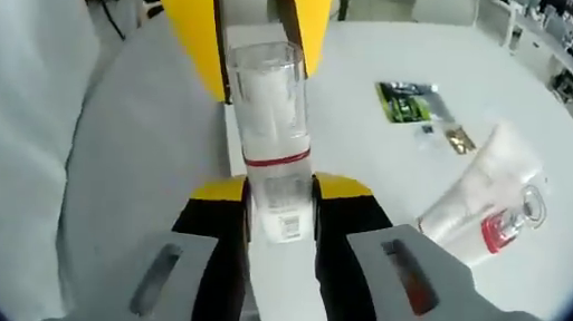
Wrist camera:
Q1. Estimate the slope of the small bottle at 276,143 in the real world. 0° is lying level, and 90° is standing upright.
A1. 72°

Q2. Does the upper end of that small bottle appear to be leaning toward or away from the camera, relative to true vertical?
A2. Away

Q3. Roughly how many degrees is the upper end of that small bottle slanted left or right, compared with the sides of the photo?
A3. Left by 7°

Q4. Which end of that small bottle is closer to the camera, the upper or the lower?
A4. Upper

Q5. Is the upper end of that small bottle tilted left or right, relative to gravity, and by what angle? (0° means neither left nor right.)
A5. Left by 10°

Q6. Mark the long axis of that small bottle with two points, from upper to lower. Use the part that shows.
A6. 264,43 and 289,241

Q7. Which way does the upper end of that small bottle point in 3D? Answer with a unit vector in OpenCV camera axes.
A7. [-0.08, -0.75, -0.65]

